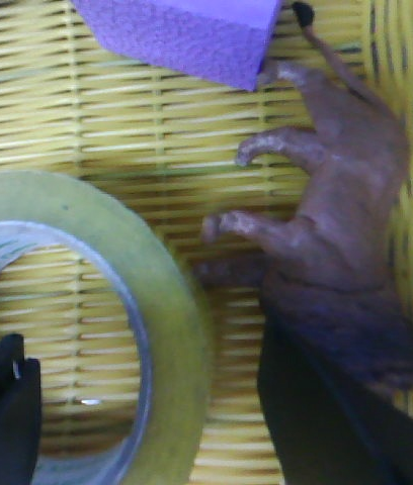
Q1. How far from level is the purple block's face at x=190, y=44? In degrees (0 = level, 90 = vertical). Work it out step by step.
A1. Normal (right, down, forward): (-0.30, 0.96, -0.01)
Up: (0.04, -0.08, -1.00)
Result: 86°

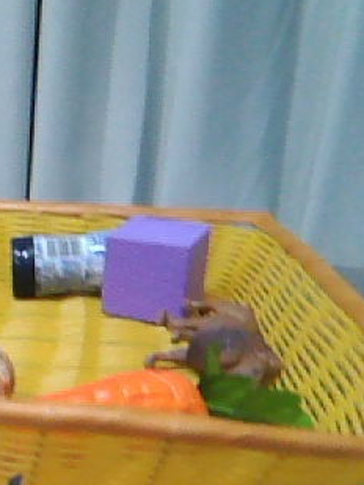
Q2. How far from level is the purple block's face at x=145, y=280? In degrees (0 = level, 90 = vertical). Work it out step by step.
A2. Normal (right, down, forward): (-0.29, 0.26, -0.92)
Up: (0.09, -0.97, -0.24)
Result: 87°

